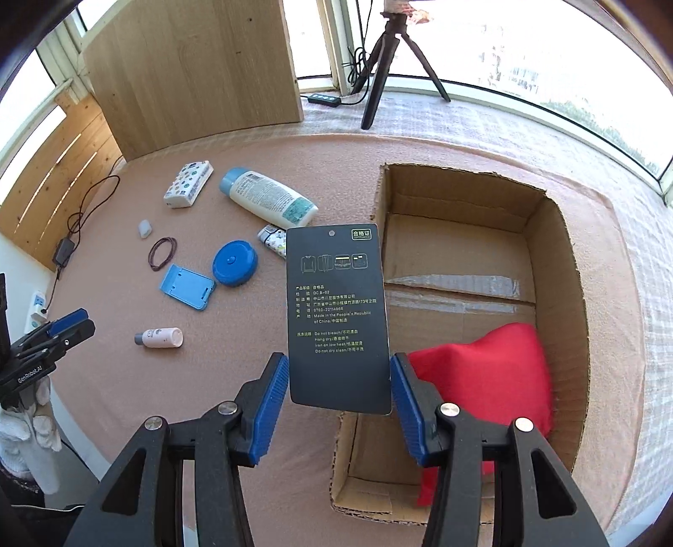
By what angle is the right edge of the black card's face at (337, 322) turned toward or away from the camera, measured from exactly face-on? 5° toward
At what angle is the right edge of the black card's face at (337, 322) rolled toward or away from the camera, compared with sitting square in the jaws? 6° toward
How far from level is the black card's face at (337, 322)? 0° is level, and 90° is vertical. 13°
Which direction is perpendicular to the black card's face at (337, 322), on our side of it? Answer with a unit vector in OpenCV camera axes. [-0.10, -0.24, -0.96]
